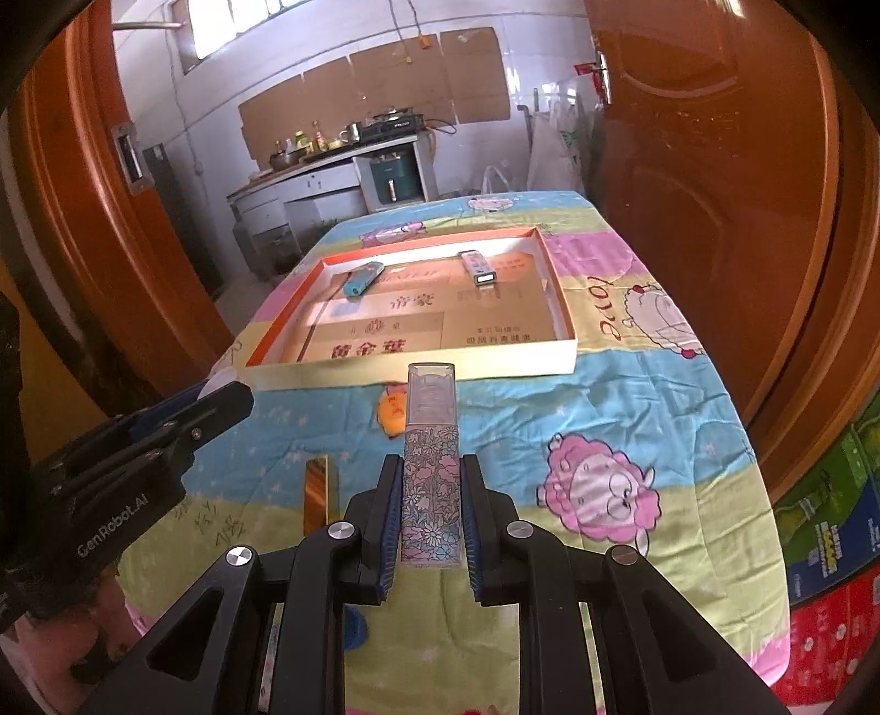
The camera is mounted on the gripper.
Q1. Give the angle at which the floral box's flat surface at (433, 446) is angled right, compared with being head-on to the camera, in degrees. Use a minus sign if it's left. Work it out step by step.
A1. Normal (right, down, forward): x=0.01, y=-0.66, z=-0.75
Result: -1

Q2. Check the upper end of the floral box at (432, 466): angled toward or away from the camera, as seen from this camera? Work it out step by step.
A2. Ends: upper (430, 363); lower (433, 568)
Axis, lower to upper (right, down, forward): x=-0.03, y=-0.76, z=0.65
Result: away

